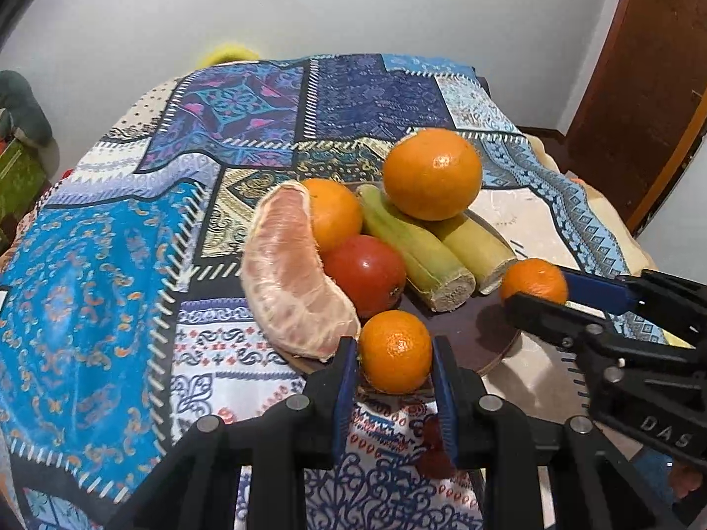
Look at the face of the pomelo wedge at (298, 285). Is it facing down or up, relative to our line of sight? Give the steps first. Normal (right, down, forward): [0.29, -0.42, -0.86]
Result: up
